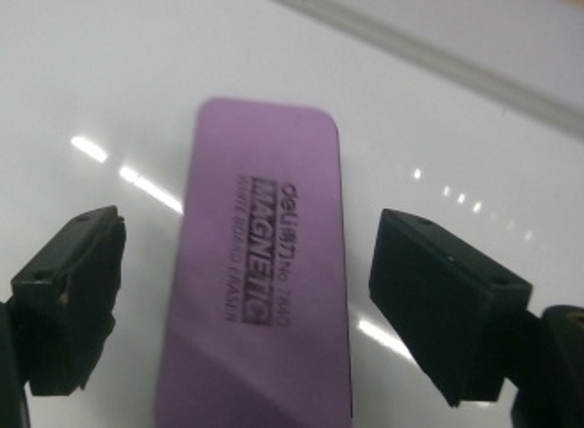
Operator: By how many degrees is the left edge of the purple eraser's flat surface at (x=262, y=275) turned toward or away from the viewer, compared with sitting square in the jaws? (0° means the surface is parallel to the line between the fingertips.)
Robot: 1° toward the viewer
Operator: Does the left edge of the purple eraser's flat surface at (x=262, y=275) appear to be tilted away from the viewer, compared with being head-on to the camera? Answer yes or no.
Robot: no
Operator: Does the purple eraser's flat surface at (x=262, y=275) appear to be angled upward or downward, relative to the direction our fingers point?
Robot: upward
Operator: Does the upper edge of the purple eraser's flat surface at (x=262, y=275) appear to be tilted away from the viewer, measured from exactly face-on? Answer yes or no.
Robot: yes
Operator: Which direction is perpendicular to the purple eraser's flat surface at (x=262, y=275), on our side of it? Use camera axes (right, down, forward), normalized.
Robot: [0.22, -0.42, -0.88]
